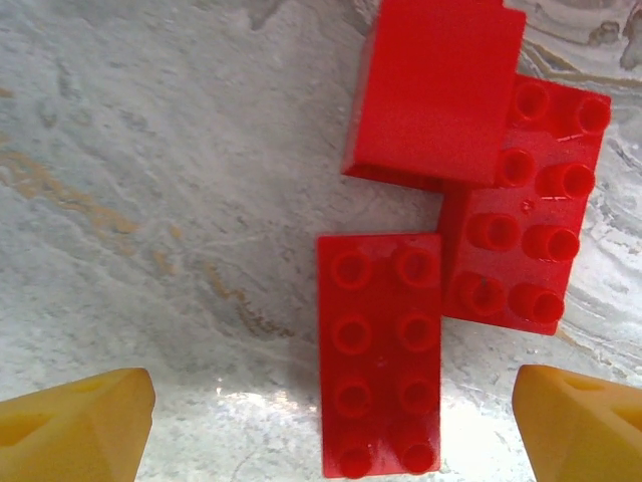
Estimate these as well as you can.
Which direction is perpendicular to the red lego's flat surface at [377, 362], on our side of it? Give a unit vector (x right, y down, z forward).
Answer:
(-0.01, 0.07, -1.00)
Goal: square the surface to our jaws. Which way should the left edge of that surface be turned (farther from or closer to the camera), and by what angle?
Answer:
Turn it 1° farther from the camera.
